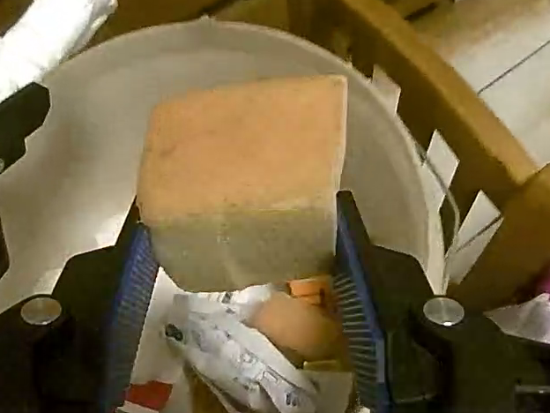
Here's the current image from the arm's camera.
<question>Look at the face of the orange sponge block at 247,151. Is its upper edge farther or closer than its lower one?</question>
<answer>farther</answer>
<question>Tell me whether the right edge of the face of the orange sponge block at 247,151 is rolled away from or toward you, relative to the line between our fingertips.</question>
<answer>toward</answer>
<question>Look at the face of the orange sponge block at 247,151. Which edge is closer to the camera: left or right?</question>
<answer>right</answer>
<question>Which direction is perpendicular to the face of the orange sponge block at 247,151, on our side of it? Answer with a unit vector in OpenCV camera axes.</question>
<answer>[-0.17, -0.49, -0.86]</answer>
